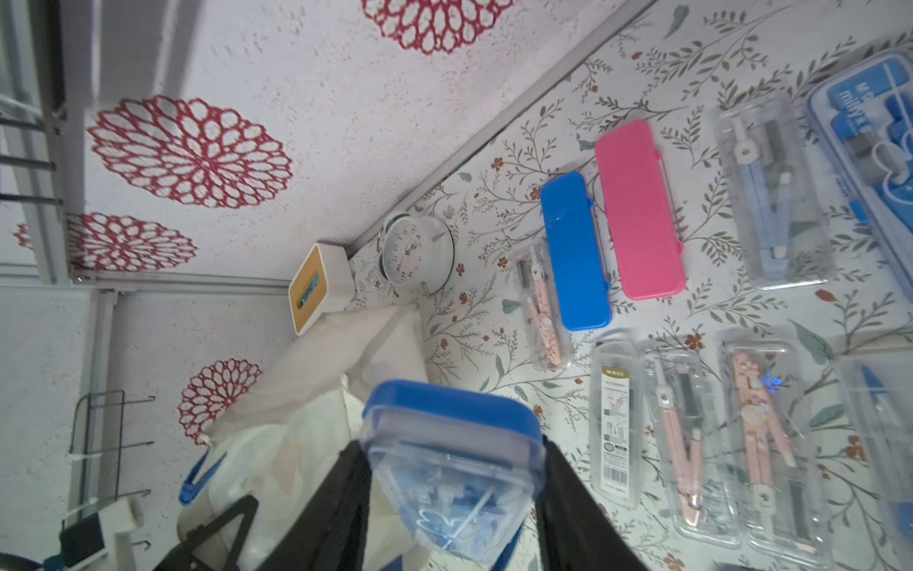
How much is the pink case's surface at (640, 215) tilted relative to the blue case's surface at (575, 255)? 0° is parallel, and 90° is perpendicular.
1 degree
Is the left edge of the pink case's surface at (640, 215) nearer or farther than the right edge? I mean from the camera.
farther
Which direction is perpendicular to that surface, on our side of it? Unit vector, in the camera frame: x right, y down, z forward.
(-0.67, -0.05, -0.74)
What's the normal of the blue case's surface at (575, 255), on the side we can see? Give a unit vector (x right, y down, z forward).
(-0.65, -0.06, -0.75)
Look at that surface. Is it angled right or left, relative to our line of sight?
left
